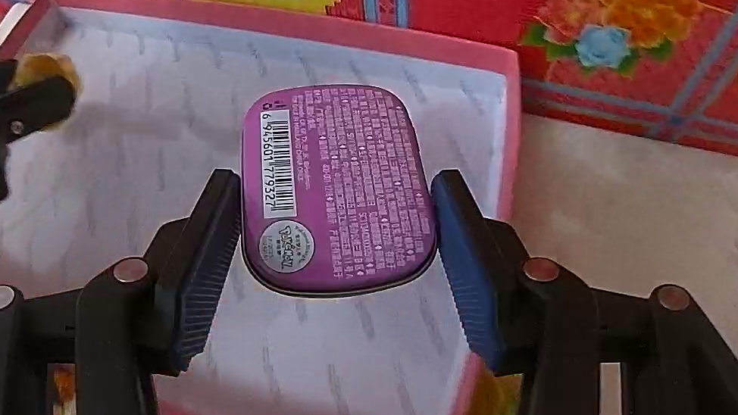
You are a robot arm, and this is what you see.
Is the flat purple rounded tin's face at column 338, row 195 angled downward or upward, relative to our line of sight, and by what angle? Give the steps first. Normal (right, down, forward): (0.04, -0.33, -0.94)
Result: upward by 20 degrees
